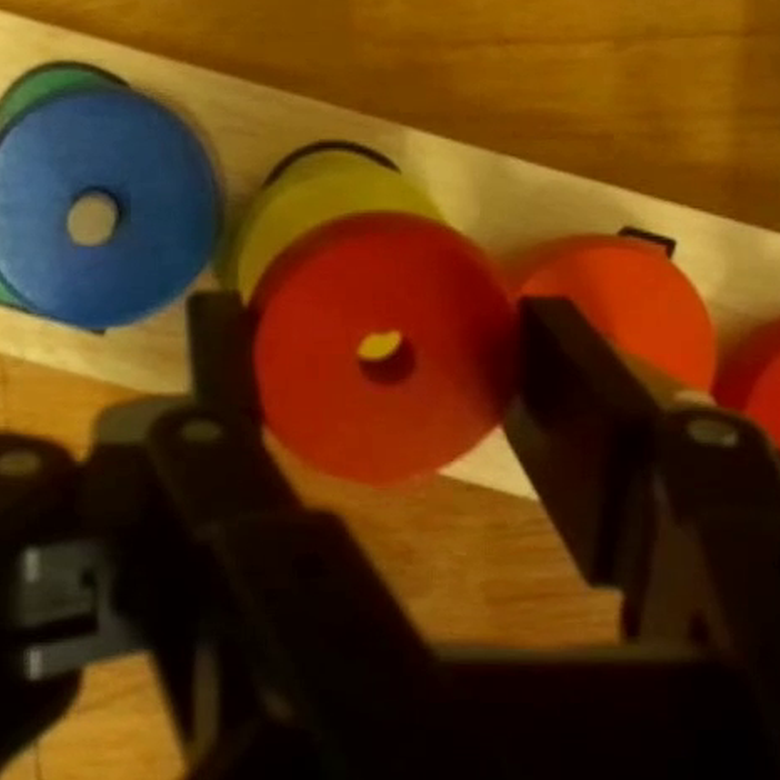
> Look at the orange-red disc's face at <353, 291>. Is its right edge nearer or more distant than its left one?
more distant
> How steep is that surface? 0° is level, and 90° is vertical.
4°
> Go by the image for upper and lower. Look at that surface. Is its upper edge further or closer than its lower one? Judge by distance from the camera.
closer
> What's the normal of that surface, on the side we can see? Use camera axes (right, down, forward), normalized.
(0.25, 0.25, -0.94)
